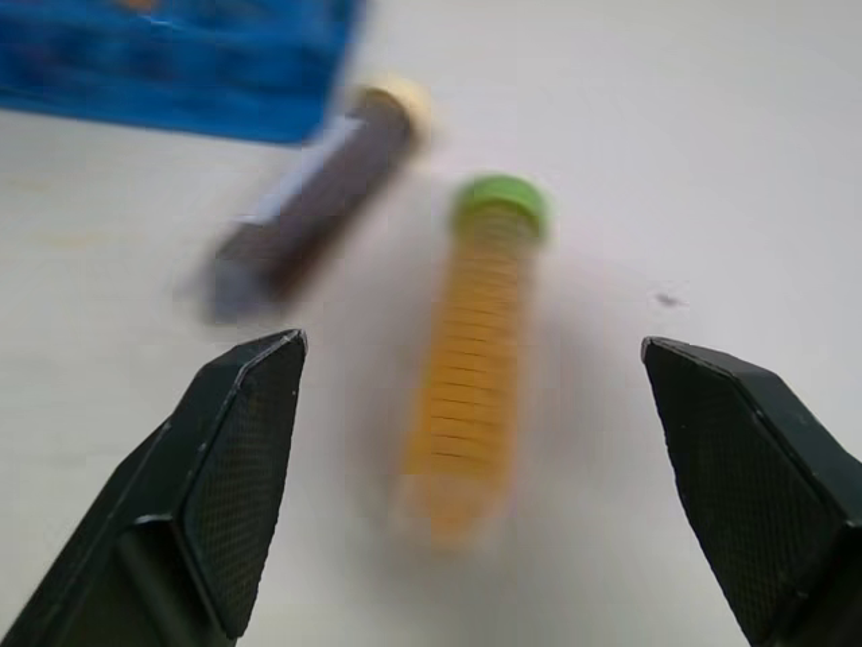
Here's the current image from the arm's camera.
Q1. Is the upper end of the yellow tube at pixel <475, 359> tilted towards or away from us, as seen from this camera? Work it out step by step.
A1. Ends: upper <497, 175>; lower <452, 549>
Axis, lower to upper (right, down, forward): (0.15, -0.81, 0.56)
Result: Away from us

